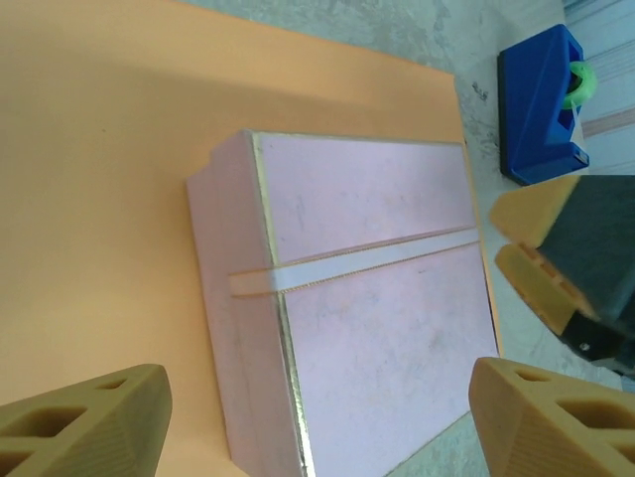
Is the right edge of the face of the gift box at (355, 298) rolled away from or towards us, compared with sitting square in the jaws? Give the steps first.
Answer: Normal (right, down, forward): [0.62, -0.11, -0.78]
Line between the fingertips: [1.00, 0.01, 0.00]
Result: away
